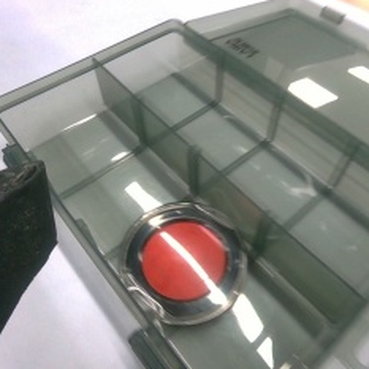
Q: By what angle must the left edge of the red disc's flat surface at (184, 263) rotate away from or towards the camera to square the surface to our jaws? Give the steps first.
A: Normal (right, down, forward): (0.00, -0.58, -0.81)
Line between the fingertips: (1.00, 0.01, -0.04)
Result: Turn it away from the camera by 1 deg.
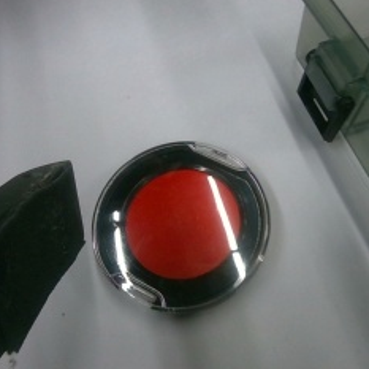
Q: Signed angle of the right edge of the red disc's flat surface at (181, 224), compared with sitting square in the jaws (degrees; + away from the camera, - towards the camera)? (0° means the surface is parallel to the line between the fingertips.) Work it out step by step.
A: Normal (right, down, forward): (-0.13, -0.42, -0.90)
Line between the fingertips: (0.99, 0.01, -0.11)
Result: -2
